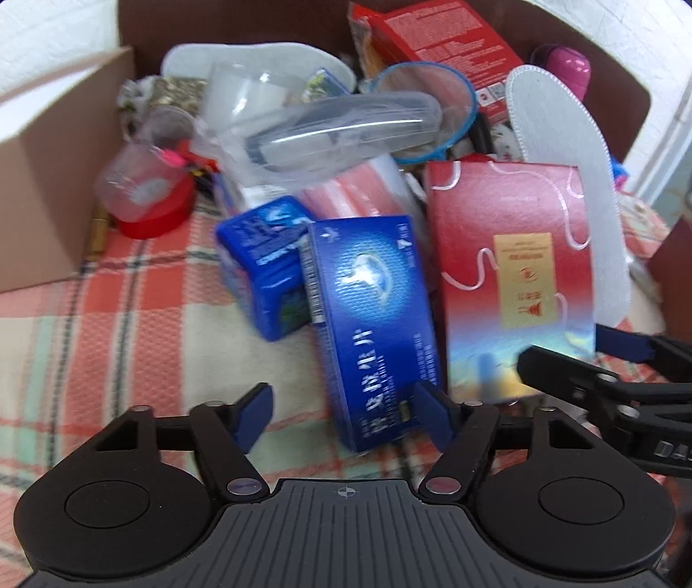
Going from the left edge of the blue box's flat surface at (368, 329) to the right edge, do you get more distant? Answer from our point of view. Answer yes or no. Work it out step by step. Normal (right, down, forward): [0.40, -0.11, -0.91]
Result: Yes.
